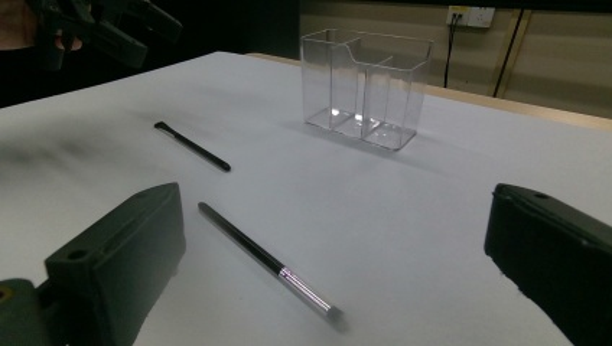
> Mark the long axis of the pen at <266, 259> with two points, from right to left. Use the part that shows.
<337, 318> and <199, 203>
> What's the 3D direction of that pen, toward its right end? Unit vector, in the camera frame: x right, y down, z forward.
x=0.72, y=0.39, z=-0.57
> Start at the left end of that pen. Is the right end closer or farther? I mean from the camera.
closer
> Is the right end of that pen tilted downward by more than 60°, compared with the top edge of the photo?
no
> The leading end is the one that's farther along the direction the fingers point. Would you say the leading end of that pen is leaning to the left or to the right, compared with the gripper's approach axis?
left
